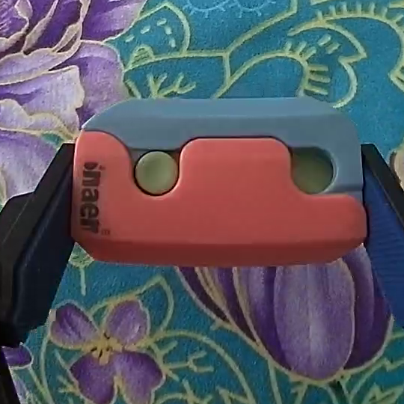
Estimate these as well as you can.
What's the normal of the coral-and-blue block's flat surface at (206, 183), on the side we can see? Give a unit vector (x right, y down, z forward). (-0.06, -0.13, -0.99)
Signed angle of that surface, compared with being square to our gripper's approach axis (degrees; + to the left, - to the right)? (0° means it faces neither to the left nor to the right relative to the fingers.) 3
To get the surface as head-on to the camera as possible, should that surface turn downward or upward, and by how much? Turn it downward by 10 degrees.
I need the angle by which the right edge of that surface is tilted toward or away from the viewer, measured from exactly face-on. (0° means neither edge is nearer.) Toward the viewer by 3 degrees.
